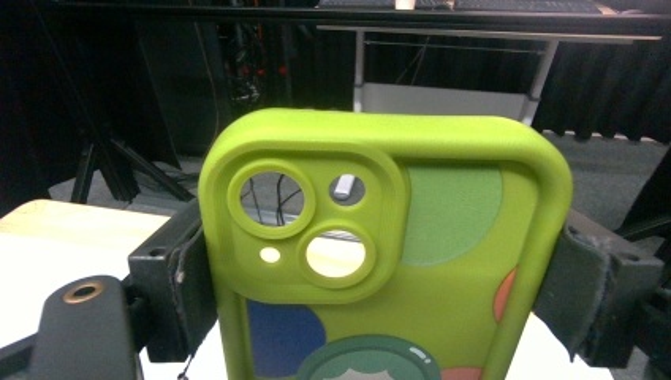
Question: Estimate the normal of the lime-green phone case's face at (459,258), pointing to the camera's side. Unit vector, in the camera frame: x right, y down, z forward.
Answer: x=0.02, y=0.37, z=-0.93

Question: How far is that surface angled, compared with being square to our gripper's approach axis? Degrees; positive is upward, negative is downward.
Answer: -4

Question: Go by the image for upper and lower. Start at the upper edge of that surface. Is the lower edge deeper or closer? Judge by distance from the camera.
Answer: Deeper.

